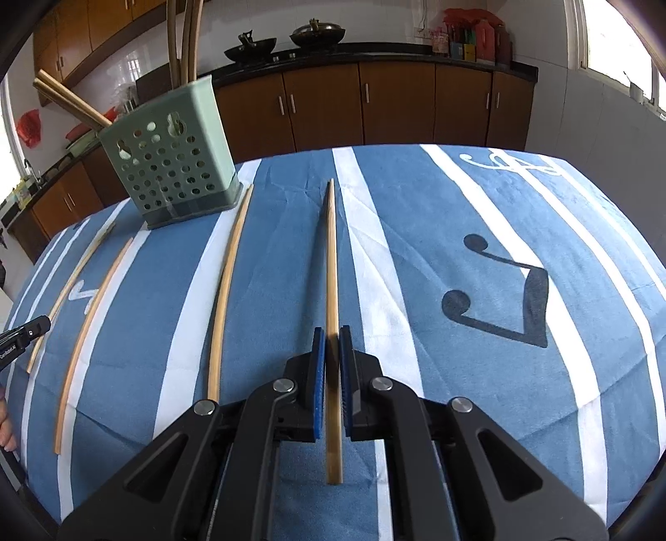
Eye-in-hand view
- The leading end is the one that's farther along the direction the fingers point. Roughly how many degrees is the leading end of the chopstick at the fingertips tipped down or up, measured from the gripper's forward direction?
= up by 29 deg
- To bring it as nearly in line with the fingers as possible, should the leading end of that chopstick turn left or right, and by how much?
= turn it right by 1 deg
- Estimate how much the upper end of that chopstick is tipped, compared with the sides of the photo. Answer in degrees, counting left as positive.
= 1
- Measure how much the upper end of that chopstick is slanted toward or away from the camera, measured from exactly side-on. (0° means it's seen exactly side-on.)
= away from the camera by 48 deg
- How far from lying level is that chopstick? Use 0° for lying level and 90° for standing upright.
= 3 deg
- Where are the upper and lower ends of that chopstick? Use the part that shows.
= x=331, y=179 and x=334, y=484
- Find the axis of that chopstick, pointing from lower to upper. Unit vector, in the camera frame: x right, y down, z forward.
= x=-0.01, y=-0.70, z=0.72
